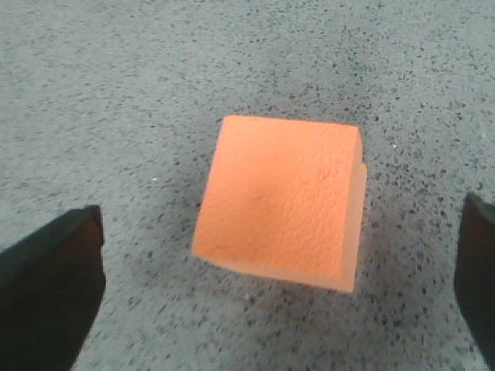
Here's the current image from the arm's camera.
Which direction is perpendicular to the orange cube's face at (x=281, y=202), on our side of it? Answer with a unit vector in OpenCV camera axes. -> x=-0.27, y=-0.26, z=-0.93
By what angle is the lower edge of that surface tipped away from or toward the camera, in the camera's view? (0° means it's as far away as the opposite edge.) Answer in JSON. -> {"direction": "toward", "degrees": 14}
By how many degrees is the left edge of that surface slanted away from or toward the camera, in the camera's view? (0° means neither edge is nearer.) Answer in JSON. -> {"direction": "away", "degrees": 12}
